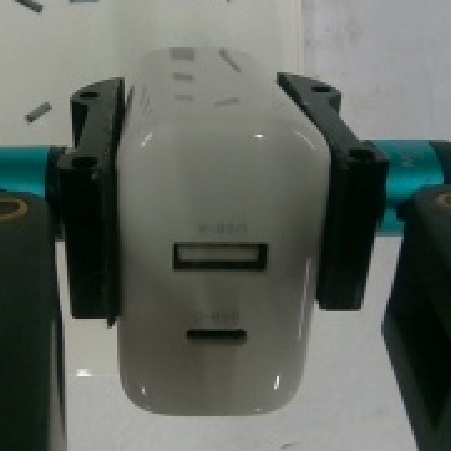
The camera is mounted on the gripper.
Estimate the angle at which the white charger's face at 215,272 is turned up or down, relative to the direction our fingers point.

1° down.

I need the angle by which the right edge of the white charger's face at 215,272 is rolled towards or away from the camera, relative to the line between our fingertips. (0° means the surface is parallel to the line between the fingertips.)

1° towards.

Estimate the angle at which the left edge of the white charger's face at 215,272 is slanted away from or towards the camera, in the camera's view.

6° towards.

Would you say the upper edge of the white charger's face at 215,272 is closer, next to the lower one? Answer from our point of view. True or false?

True.

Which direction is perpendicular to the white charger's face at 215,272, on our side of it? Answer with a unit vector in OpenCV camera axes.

x=0.10, y=0.45, z=-0.89

